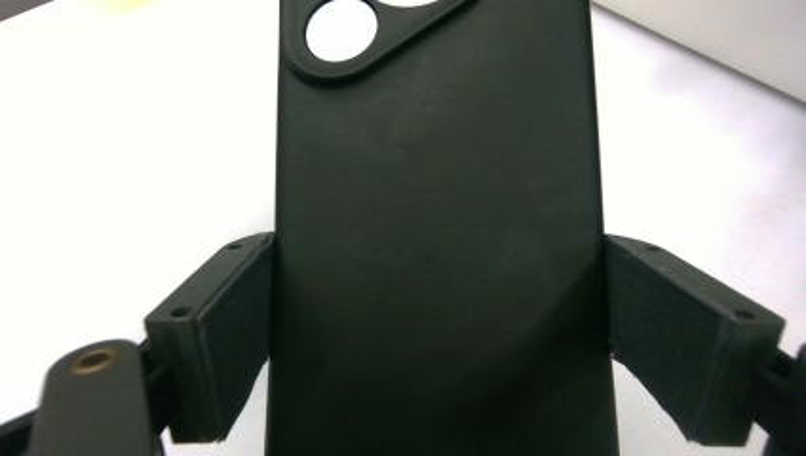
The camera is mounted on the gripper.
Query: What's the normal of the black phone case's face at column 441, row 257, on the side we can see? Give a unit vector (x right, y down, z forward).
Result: (-0.09, -0.05, -0.99)
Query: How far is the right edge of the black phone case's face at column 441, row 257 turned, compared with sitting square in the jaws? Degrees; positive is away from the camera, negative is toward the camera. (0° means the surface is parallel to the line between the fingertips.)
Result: -5
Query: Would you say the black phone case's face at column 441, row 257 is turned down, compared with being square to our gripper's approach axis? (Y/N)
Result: N
